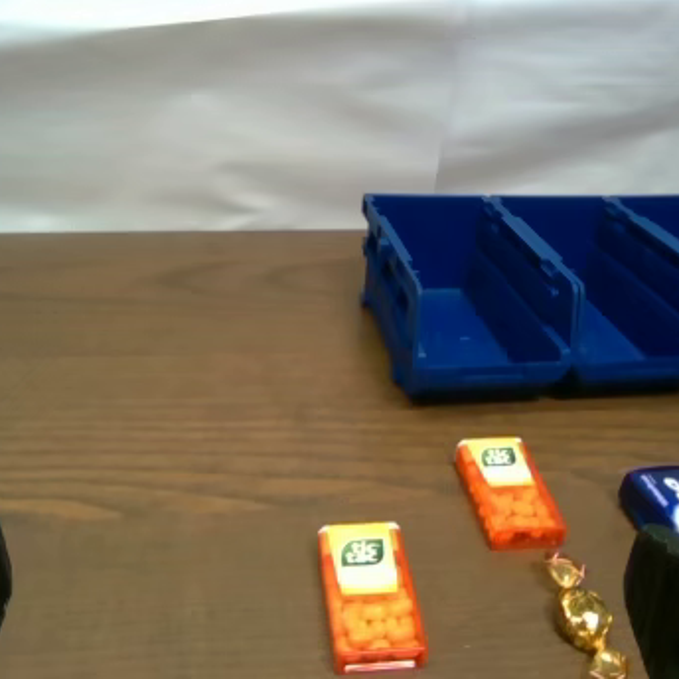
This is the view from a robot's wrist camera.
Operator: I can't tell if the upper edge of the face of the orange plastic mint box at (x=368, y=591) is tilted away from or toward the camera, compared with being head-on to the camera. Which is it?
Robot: Away
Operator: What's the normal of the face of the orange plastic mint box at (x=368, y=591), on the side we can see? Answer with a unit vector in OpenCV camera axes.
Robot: x=0.05, y=-0.83, z=-0.56
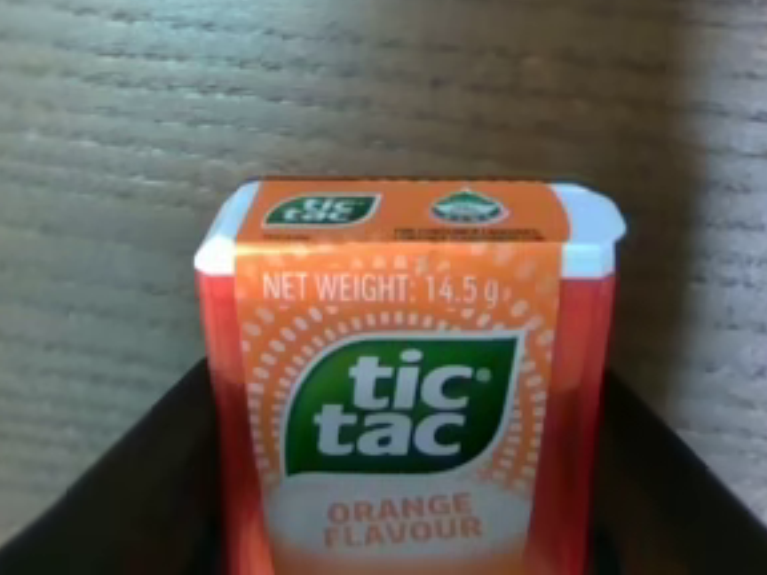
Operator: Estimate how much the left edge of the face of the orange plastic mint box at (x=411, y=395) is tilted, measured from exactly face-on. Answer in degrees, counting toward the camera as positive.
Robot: 2
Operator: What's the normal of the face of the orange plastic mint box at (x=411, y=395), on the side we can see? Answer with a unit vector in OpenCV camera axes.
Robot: x=0.00, y=0.46, z=-0.89
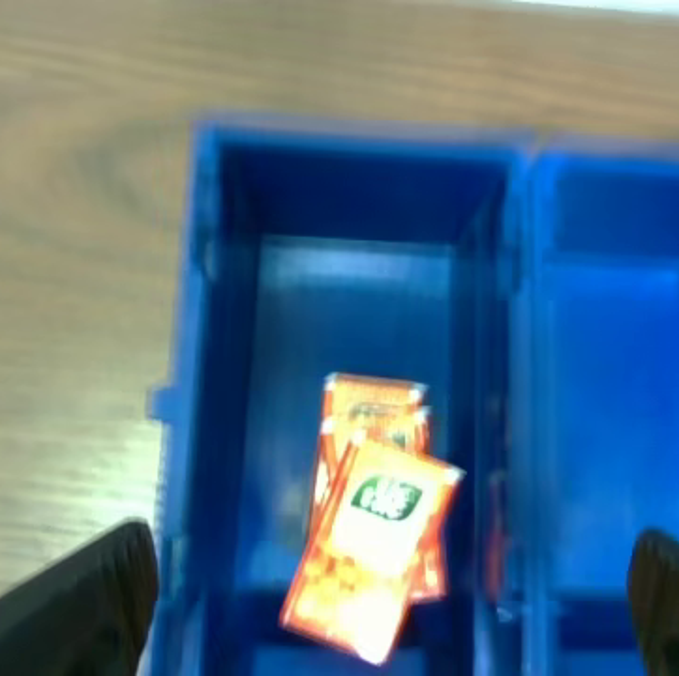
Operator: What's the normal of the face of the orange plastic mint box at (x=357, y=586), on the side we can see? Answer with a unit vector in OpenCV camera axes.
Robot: x=-0.12, y=0.02, z=-0.99
